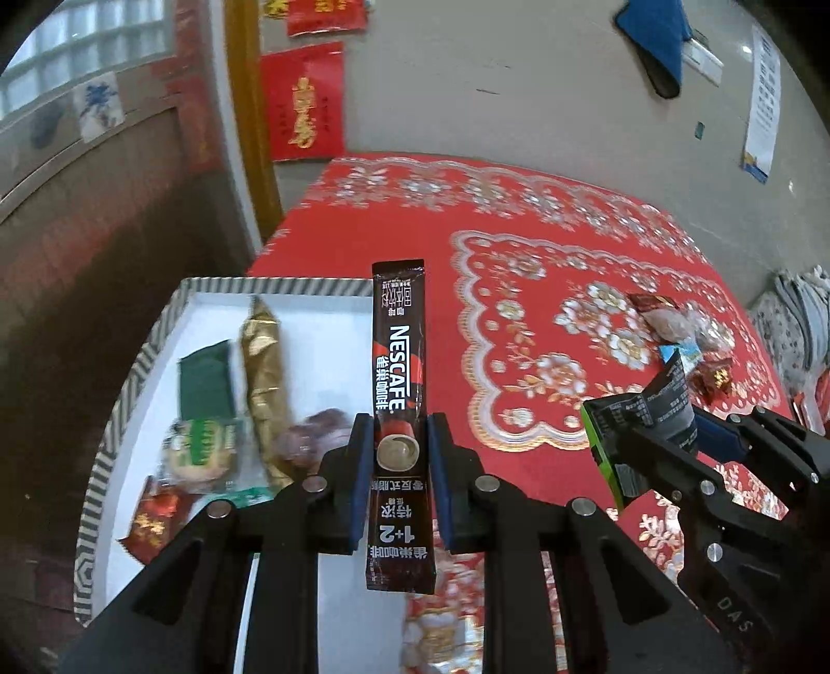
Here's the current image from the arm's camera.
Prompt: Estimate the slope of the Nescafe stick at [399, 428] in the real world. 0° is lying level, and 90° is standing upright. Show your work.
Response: Ends: upper [397, 259]; lower [401, 595]
Axis, lower to upper (right, down, forward): [-0.04, -0.86, 0.50]
Up: [0.07, -0.64, -0.77]
Result: 9°.

